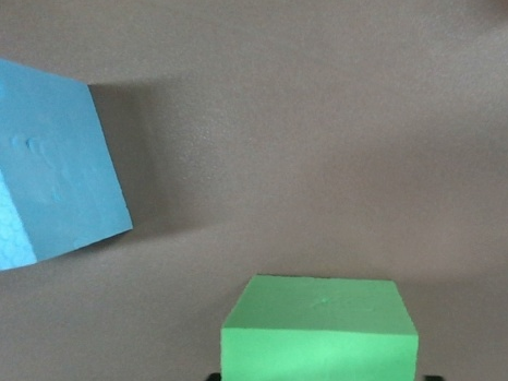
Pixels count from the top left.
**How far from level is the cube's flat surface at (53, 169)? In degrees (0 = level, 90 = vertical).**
89 deg

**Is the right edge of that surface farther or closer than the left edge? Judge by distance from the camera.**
farther

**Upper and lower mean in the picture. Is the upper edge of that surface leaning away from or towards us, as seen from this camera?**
away

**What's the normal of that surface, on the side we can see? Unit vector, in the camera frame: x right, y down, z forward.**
[0.96, -0.24, -0.18]

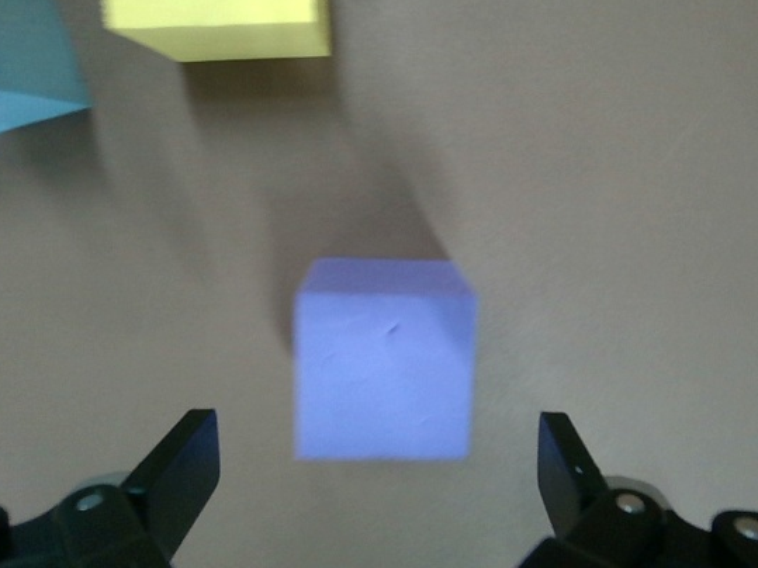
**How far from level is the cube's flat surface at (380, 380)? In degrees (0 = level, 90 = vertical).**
1 deg

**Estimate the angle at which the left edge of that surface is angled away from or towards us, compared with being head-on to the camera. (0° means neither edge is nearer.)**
1 deg towards

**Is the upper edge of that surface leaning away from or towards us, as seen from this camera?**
towards

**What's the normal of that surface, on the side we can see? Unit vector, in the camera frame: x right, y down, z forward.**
[0.01, 0.22, -0.98]

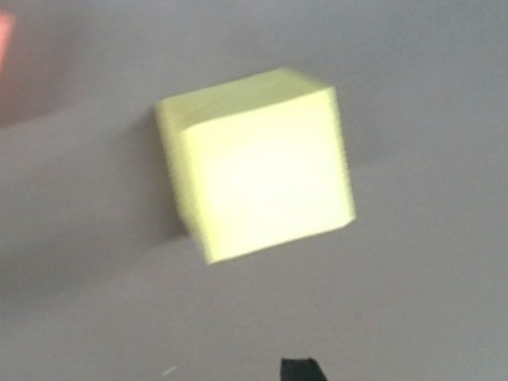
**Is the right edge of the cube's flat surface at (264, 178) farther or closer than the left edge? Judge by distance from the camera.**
farther

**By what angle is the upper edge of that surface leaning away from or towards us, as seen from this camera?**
20 deg towards

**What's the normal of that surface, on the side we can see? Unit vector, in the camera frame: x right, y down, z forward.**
[0.26, 0.34, -0.90]

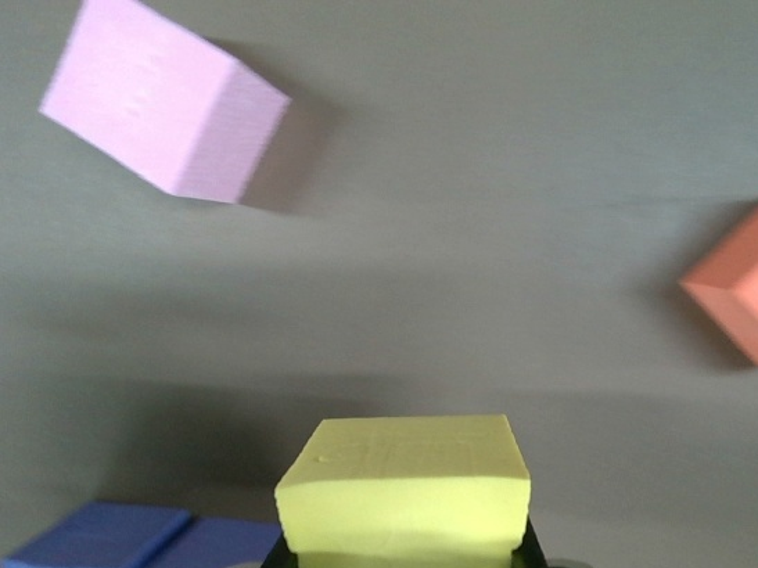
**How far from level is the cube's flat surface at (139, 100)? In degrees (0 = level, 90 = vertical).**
1 deg

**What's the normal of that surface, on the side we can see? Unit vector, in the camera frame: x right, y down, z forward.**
[-0.21, 0.08, -0.98]

